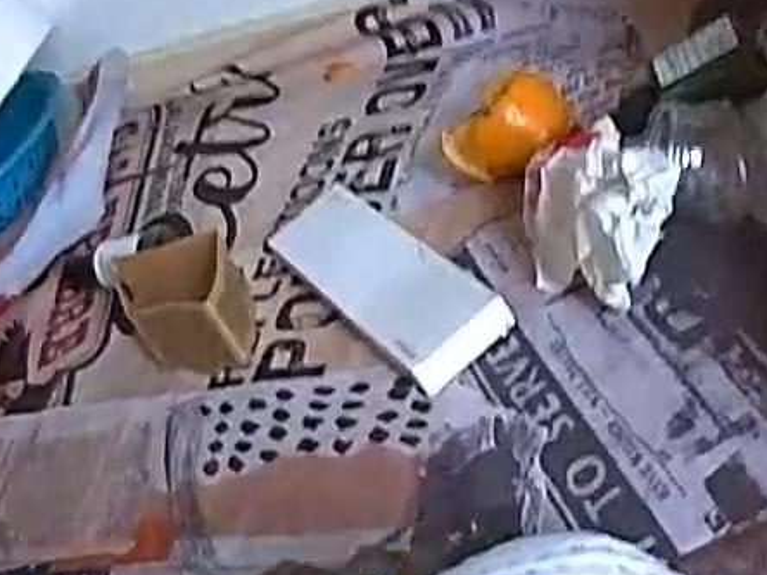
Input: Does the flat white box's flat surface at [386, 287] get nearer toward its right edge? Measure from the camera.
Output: yes
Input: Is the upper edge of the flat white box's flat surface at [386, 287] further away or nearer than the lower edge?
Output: further away
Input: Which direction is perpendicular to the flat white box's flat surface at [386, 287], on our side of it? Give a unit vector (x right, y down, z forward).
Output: x=-0.43, y=-0.67, z=-0.60
